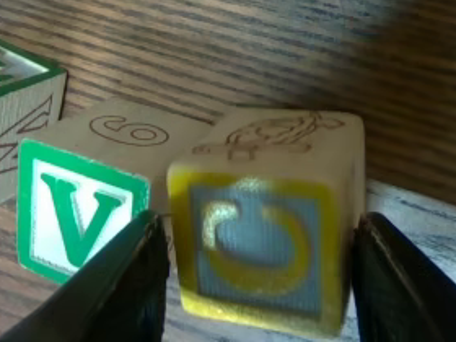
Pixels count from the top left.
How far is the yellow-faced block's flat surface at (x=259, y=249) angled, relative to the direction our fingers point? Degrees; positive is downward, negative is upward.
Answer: -14
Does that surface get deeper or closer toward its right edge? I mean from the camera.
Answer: closer
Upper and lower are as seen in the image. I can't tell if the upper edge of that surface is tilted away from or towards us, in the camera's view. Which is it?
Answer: towards
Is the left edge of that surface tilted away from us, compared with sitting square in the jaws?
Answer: yes
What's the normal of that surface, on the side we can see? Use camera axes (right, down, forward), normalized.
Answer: [-0.30, 0.39, -0.87]
